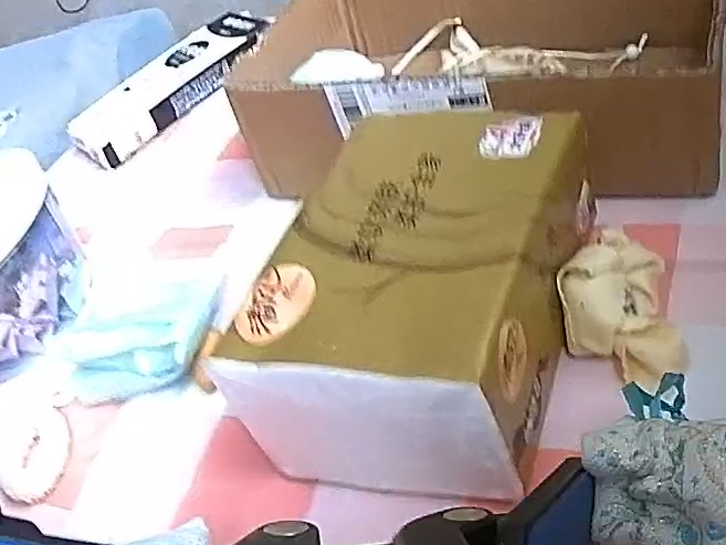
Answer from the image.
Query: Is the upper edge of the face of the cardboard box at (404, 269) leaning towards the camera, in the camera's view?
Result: nope
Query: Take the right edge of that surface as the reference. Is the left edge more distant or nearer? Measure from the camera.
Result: more distant
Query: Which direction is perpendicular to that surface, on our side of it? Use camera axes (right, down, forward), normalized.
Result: [-0.30, -0.72, -0.63]
